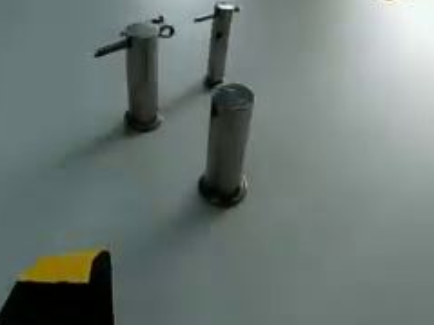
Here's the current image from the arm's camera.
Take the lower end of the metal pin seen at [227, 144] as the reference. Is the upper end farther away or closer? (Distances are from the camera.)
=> closer
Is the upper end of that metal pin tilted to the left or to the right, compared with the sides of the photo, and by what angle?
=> 7 degrees right
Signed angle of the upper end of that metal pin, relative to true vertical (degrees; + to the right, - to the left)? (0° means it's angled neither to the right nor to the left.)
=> 0
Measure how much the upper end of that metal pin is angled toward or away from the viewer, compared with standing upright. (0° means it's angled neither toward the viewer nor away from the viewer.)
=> 0 degrees
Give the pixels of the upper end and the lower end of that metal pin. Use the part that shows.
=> [235, 83] and [220, 206]
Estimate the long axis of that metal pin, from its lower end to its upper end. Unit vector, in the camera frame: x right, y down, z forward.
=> x=0.07, y=-0.69, z=-0.72
